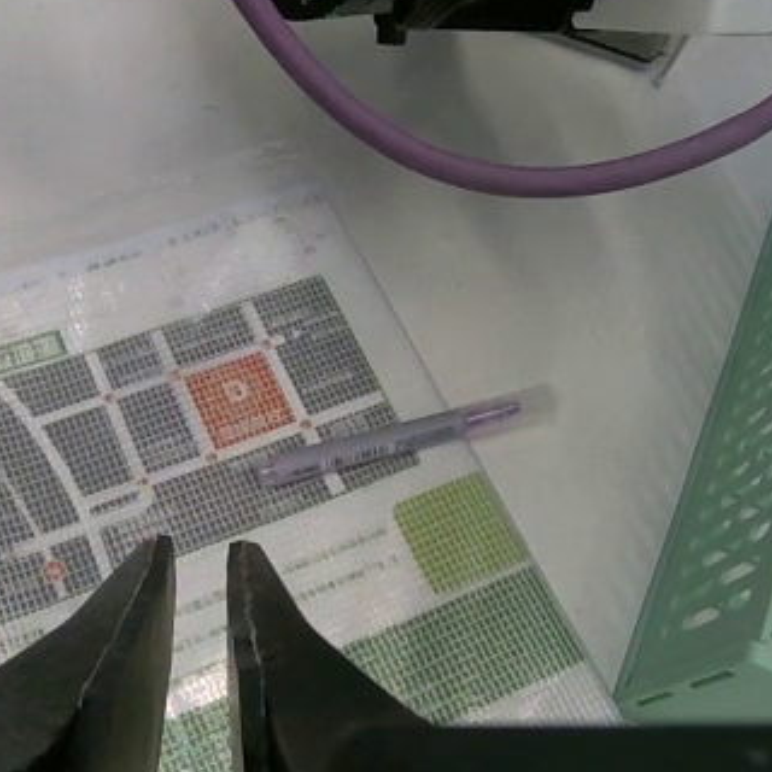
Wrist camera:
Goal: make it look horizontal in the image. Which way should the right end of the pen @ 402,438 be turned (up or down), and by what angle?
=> Turn it 15° down.
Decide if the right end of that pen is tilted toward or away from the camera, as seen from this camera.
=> Away.
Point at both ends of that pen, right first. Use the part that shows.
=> 554,398 and 256,476
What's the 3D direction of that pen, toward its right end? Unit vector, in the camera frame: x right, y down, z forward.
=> [0.88, -0.21, 0.42]
